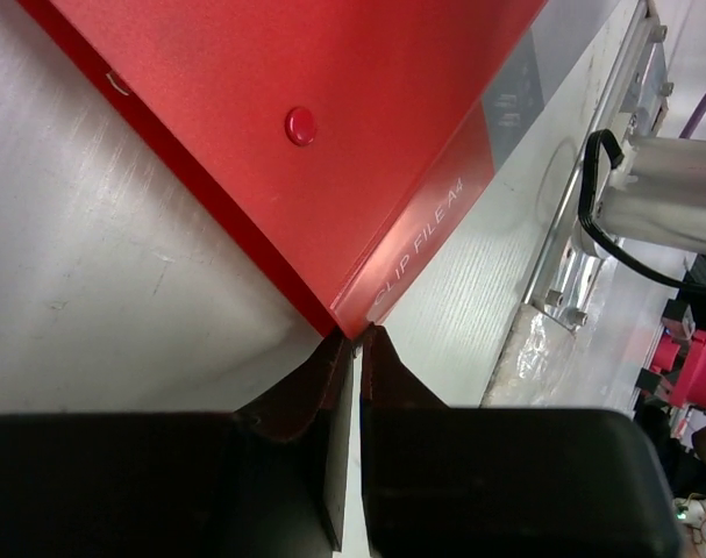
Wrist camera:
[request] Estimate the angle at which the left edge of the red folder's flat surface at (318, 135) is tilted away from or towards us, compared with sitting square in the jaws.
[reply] Towards us by 45 deg.
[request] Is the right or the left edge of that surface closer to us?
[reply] The left edge.
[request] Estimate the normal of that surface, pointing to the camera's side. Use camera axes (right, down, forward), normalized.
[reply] x=0.67, y=0.24, z=-0.70
